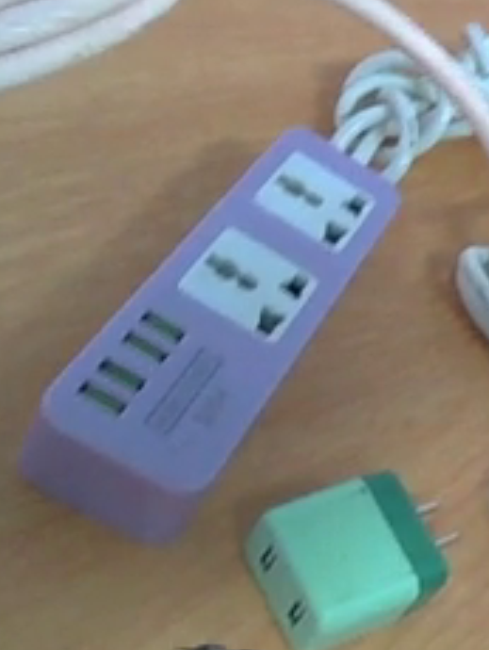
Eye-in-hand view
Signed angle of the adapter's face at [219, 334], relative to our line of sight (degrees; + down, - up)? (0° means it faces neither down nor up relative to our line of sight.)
-38
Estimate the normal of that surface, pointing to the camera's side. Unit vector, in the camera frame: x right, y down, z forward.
[0.30, -0.59, -0.75]
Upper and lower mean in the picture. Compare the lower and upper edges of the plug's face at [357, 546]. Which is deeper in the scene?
Upper.
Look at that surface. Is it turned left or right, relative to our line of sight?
Right.
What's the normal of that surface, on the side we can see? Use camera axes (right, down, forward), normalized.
[0.26, -0.58, -0.77]
